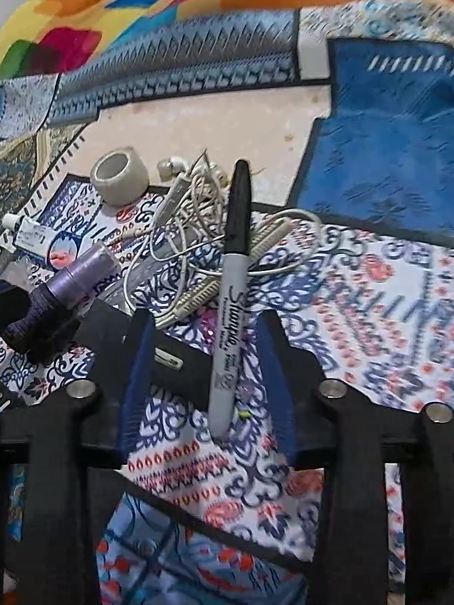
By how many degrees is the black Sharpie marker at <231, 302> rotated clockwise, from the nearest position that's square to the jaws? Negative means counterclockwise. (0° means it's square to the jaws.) 7
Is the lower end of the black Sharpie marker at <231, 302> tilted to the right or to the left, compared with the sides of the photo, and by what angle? 5 degrees left
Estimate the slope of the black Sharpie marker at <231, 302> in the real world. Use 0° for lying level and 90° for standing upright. 16 degrees
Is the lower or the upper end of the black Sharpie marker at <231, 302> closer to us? Lower
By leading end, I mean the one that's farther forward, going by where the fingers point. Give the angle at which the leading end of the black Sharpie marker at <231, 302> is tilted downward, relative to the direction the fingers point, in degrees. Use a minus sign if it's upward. -57
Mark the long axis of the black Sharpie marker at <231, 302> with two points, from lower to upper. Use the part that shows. <217, 443> and <242, 159>
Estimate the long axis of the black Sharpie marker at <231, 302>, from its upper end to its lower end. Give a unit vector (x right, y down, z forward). [-0.09, 0.99, -0.13]
